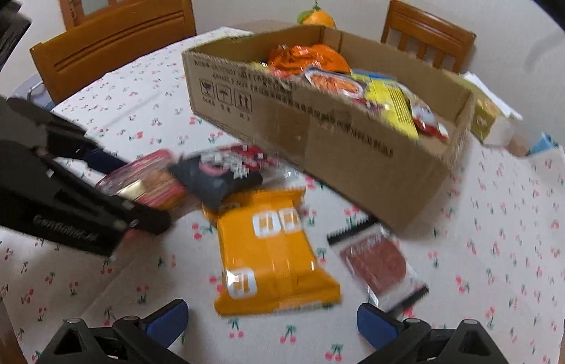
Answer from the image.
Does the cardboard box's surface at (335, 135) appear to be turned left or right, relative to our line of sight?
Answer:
Left.
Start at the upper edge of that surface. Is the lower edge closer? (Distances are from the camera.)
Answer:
No.
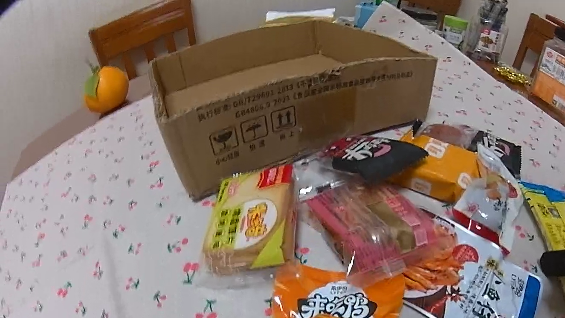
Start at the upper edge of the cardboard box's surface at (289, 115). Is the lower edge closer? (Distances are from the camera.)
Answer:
No.
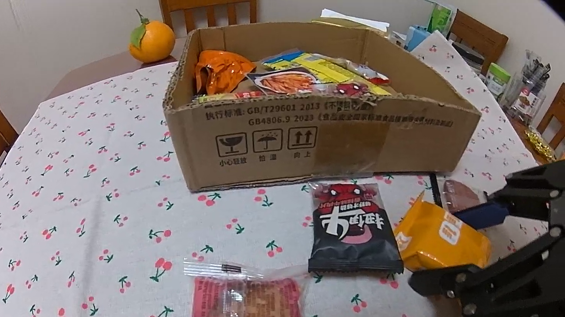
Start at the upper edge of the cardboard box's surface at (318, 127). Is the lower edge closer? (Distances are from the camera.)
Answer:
No.
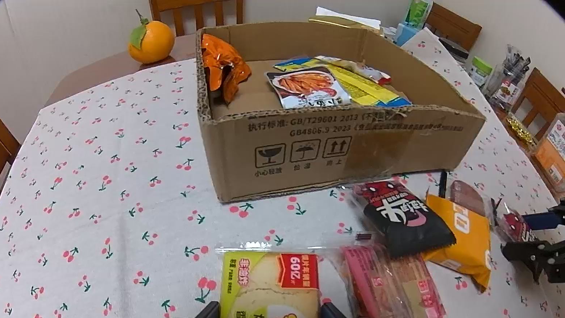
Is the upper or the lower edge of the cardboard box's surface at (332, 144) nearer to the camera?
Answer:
The upper edge.
